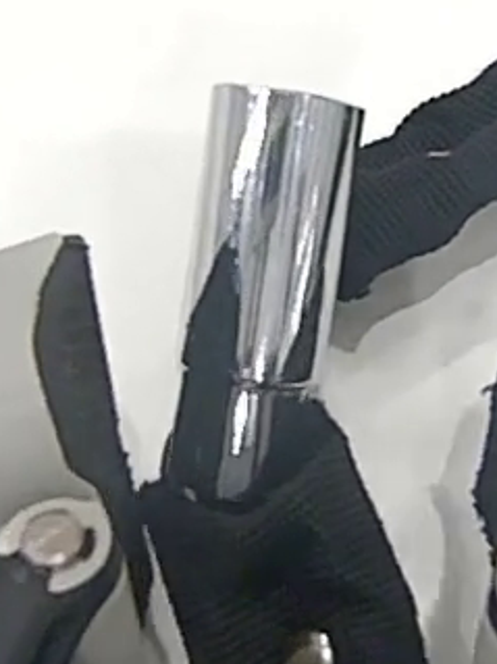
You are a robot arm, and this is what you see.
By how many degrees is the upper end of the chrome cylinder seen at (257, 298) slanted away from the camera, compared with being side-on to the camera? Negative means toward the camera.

0

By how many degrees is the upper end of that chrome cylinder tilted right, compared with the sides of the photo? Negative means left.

8

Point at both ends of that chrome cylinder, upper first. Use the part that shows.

(288, 90) and (226, 503)

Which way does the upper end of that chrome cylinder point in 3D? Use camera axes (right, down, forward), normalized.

[0.15, -0.99, -0.03]

